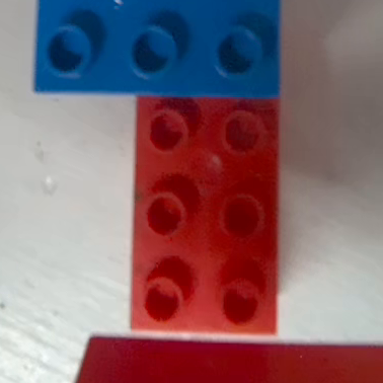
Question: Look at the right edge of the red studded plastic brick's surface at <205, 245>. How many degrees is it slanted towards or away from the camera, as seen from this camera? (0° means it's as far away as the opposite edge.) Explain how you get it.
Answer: Normal (right, down, forward): x=-0.12, y=0.32, z=-0.94
Result: Towards by 6°

